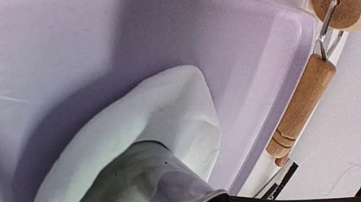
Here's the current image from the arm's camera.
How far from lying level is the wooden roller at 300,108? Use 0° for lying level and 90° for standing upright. 2°.
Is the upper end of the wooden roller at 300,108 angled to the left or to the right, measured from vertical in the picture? Right.
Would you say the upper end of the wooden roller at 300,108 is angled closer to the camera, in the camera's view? Yes.
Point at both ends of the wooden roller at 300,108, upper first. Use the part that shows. 324,58 and 273,156
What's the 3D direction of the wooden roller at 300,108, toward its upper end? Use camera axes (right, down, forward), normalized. (0.26, -0.84, -0.47)
